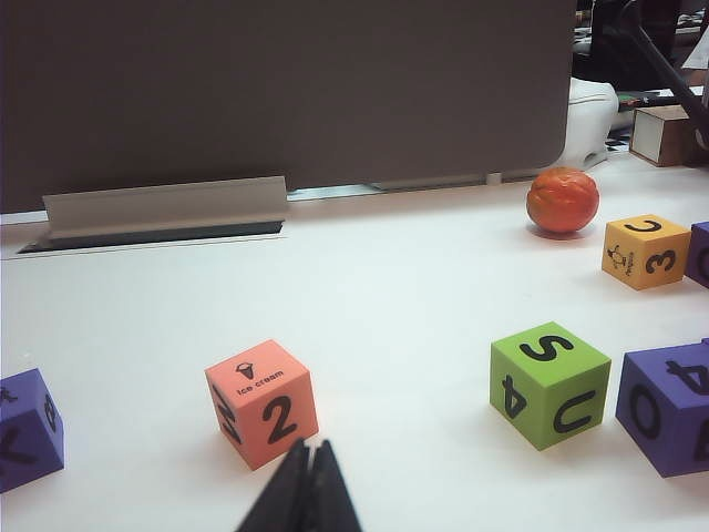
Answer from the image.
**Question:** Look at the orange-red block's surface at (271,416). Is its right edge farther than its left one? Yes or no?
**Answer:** yes

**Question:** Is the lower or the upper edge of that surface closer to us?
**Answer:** the upper edge

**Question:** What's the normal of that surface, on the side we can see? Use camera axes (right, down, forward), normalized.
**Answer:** [0.60, 0.29, -0.75]

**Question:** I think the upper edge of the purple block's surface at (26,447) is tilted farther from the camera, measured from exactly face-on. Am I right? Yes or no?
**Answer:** no

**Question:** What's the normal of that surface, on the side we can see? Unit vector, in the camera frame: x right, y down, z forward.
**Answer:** [0.52, 0.32, -0.79]

